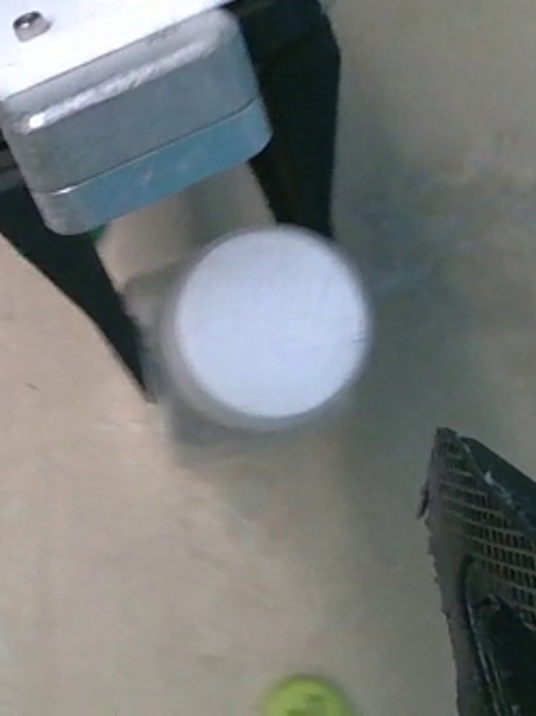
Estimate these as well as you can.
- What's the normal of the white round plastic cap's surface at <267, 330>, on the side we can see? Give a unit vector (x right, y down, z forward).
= [0.15, 0.06, -0.99]
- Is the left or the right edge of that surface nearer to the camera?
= Left.
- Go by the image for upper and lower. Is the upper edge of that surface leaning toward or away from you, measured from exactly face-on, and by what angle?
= 1 deg toward.
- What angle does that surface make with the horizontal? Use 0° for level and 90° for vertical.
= 16 deg.
